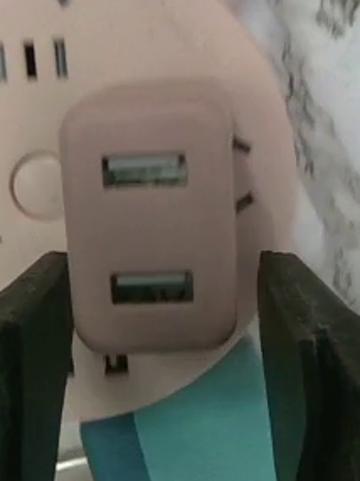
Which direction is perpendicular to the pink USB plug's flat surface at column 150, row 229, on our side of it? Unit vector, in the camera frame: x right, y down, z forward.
(-0.06, 0.29, -0.95)
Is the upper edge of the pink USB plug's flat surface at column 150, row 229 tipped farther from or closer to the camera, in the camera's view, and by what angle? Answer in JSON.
{"direction": "closer", "degrees": 16}
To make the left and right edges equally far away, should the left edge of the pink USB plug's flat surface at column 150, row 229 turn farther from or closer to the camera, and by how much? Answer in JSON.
{"turn": "closer", "degrees": 6}
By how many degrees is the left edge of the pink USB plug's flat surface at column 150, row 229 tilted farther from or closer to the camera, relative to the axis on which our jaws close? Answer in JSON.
{"direction": "farther", "degrees": 2}
